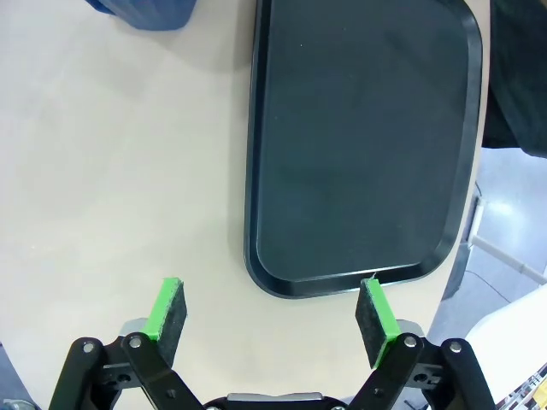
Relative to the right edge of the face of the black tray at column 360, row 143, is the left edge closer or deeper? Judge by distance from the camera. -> closer
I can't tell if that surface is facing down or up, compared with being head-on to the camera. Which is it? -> down
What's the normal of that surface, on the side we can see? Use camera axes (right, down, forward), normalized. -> x=0.26, y=0.31, z=-0.91
